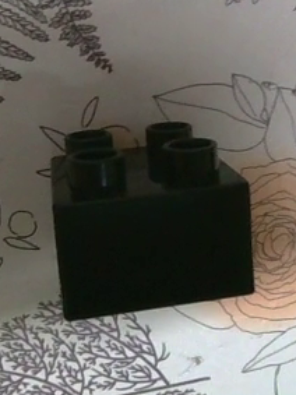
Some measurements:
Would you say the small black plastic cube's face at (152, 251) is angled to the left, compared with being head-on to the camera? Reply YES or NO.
NO
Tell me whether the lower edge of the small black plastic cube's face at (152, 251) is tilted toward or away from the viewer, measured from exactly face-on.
away
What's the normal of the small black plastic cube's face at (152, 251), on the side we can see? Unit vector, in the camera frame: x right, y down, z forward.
(0.16, 0.32, -0.93)
